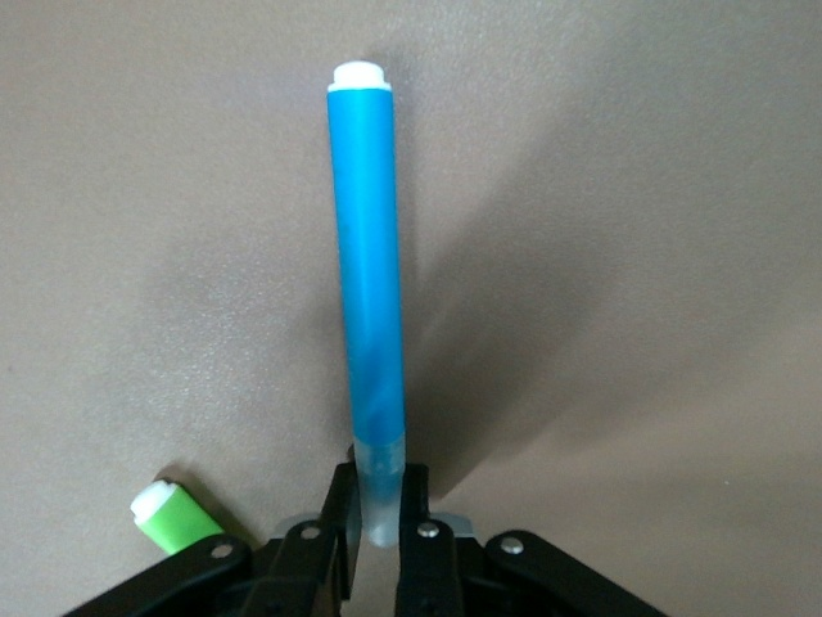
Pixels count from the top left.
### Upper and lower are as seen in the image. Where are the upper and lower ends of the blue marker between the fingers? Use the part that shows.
column 356, row 62 and column 387, row 547

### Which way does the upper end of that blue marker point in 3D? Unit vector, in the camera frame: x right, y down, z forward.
x=-0.03, y=-0.93, z=-0.36

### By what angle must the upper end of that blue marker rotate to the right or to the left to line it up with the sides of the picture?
turn it right by 4°

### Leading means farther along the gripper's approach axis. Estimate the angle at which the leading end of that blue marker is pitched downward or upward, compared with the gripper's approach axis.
down by 75°

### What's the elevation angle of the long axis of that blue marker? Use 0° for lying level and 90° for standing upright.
4°

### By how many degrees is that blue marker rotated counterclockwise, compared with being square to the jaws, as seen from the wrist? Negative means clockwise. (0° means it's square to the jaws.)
1

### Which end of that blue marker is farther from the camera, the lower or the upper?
lower

